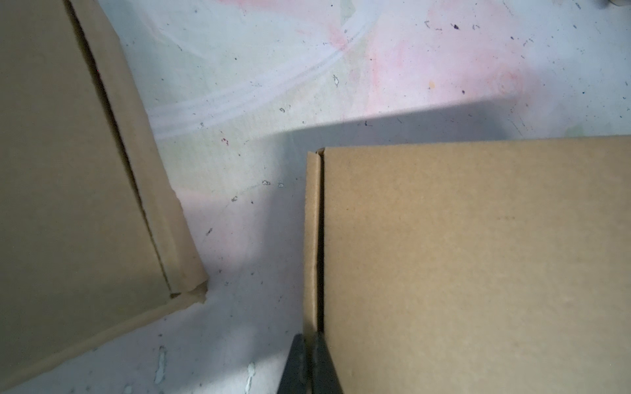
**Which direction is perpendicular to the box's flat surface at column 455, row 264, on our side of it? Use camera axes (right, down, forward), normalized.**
[0.02, -0.24, -0.97]

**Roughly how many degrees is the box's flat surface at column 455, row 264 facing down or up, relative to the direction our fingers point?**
Up by 36°.

